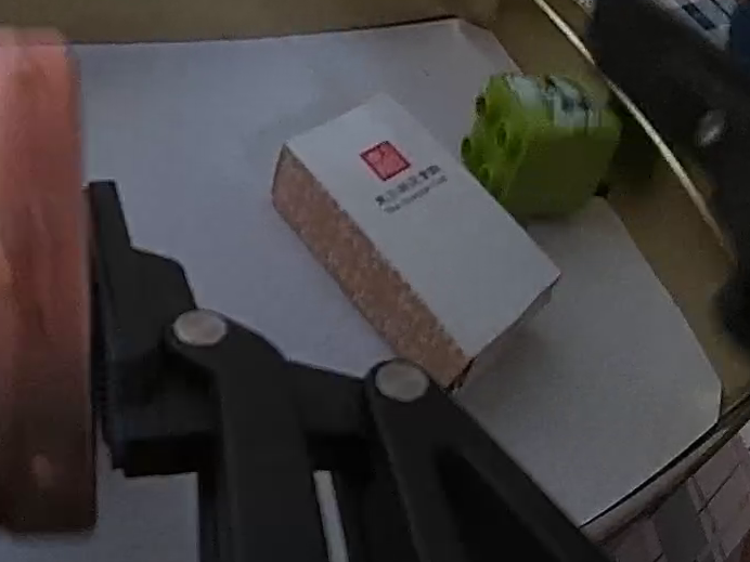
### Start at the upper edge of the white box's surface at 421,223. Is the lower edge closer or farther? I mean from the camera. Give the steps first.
Normal (right, down, forward): (0.30, -0.53, -0.79)
Result: Closer

